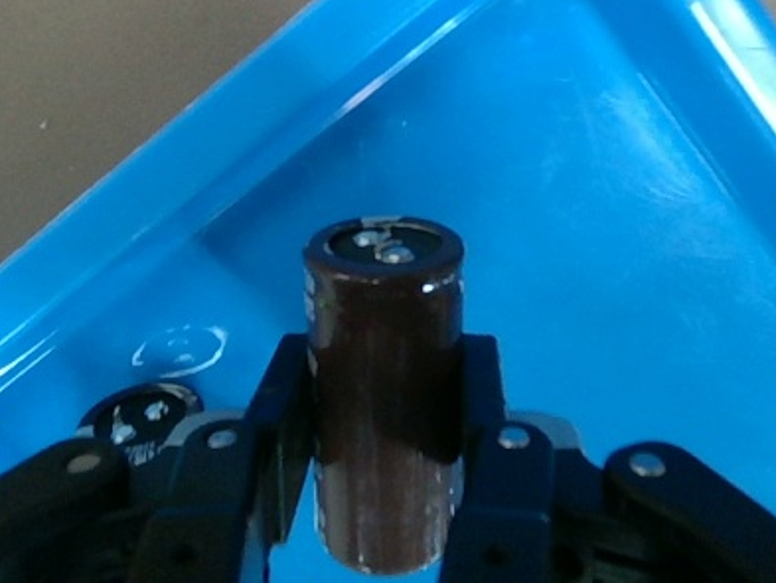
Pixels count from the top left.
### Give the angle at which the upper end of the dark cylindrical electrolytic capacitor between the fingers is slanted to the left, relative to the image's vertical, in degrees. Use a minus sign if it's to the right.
1

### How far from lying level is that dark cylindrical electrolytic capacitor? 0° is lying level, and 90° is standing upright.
2 degrees

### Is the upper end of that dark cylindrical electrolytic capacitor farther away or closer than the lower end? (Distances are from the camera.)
closer

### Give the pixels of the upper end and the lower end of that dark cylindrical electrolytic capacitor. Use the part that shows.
(381, 217) and (387, 575)

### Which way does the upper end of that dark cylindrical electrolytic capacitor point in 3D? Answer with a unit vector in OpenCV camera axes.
(-0.02, -0.90, -0.44)

